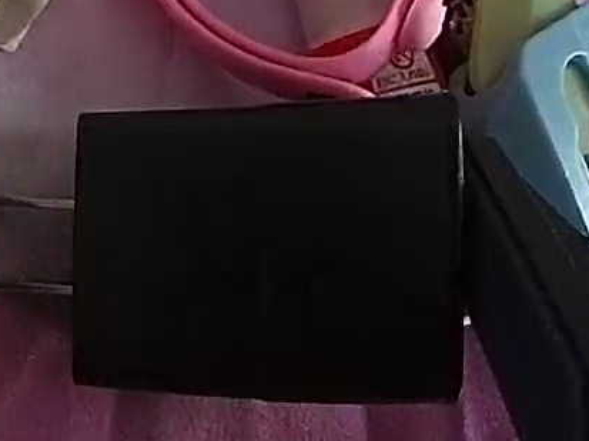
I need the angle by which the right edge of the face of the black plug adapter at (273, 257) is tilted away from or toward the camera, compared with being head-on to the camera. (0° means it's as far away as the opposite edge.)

7° toward

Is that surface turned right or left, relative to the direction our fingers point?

left

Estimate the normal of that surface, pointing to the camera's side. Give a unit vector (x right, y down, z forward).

[-0.10, -0.02, -0.99]

